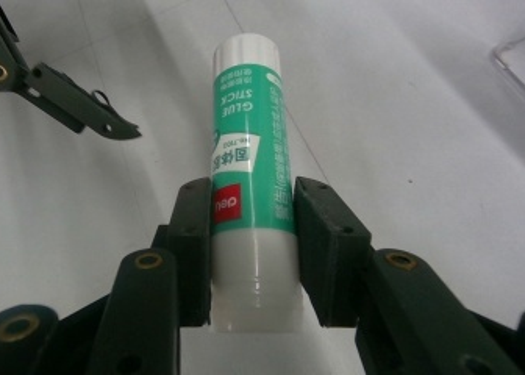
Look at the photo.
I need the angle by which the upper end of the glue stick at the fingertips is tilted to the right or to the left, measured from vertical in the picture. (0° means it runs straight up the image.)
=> left by 3°
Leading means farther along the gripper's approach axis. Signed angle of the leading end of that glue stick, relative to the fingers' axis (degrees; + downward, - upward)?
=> -57
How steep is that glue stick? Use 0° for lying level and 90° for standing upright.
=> 4°
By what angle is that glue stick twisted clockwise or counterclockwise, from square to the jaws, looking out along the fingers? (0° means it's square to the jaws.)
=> CCW by 2°
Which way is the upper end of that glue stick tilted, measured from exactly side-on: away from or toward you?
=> away
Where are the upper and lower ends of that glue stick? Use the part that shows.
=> (243, 34) and (257, 331)
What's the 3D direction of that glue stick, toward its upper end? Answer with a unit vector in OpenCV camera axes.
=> [-0.05, -0.96, 0.27]
